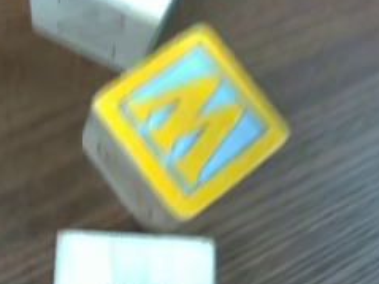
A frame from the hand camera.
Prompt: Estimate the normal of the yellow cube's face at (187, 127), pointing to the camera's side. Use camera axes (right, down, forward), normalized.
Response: x=0.25, y=-0.28, z=-0.93

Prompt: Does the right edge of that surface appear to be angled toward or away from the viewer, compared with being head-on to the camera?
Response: Away.

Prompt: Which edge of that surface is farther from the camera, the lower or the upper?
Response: Upper.

